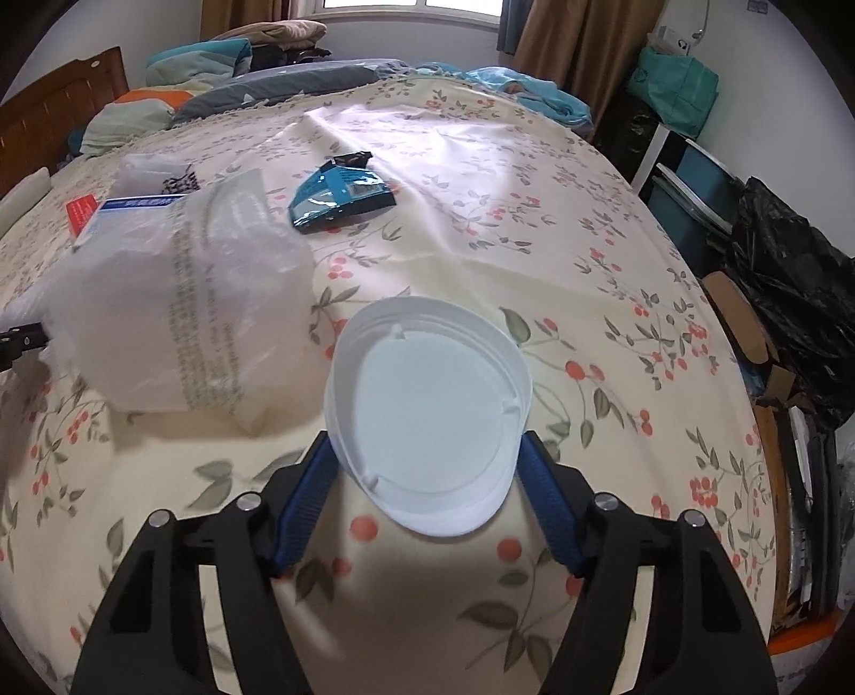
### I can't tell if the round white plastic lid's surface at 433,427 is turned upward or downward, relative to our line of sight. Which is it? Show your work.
Normal (right, down, forward): (0.18, -0.50, -0.85)
Result: up

